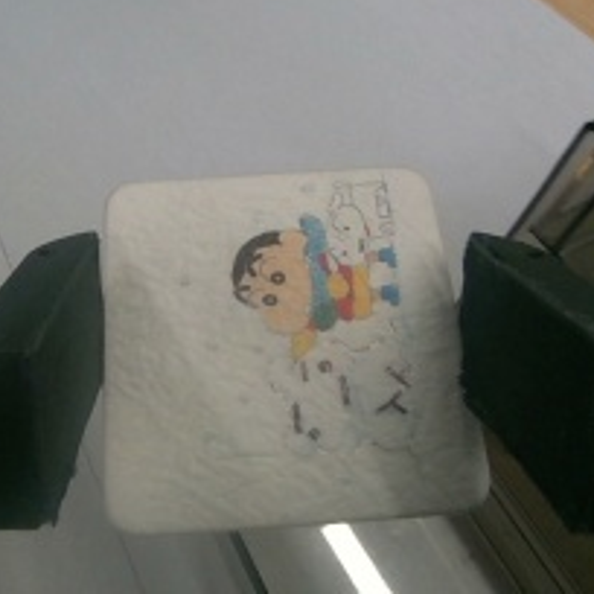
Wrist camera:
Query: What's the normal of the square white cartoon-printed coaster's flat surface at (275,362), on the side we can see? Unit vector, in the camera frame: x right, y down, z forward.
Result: x=0.07, y=-0.29, z=-0.95
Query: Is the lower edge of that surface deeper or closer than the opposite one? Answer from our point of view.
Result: closer
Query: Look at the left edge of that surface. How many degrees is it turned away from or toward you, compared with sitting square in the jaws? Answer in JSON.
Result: {"direction": "away", "degrees": 3}
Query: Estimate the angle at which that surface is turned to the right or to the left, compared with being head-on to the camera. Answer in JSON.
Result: {"direction": "right", "degrees": 2}
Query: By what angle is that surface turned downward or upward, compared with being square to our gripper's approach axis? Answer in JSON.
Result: {"direction": "up", "degrees": 40}
